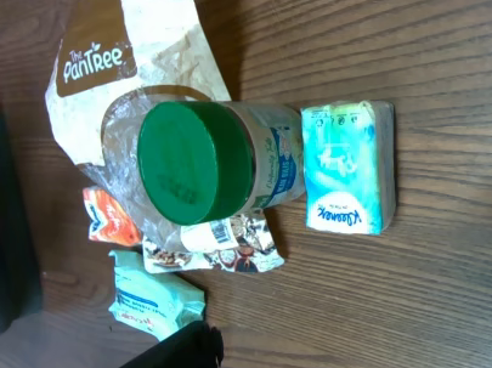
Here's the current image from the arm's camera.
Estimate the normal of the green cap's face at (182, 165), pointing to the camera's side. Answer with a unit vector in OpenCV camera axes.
x=-0.73, y=0.15, z=-0.67

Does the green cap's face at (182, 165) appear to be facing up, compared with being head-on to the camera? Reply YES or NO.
NO

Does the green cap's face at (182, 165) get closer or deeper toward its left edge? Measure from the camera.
deeper

